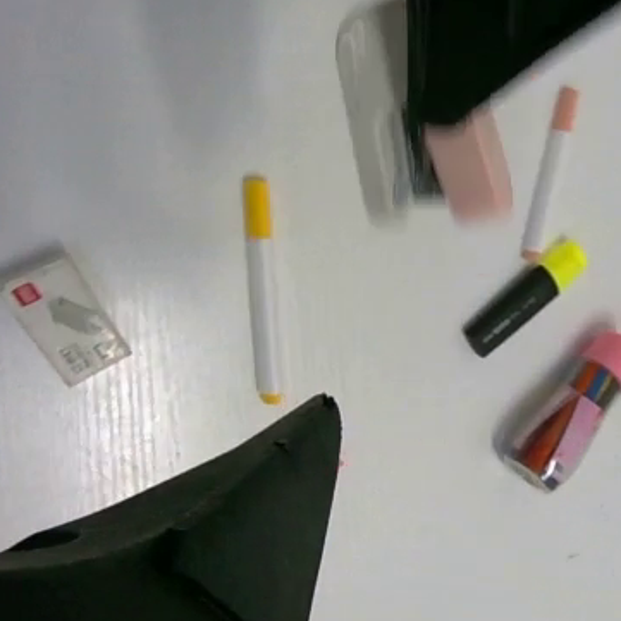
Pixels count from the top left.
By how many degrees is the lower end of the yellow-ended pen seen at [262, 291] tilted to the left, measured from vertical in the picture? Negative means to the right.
-3

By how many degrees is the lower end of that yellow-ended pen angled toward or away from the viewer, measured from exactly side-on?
11° away

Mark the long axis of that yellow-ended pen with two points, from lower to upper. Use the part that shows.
[269, 404] and [256, 176]

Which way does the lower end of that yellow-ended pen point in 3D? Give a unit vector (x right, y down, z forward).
(0.04, 0.98, 0.21)

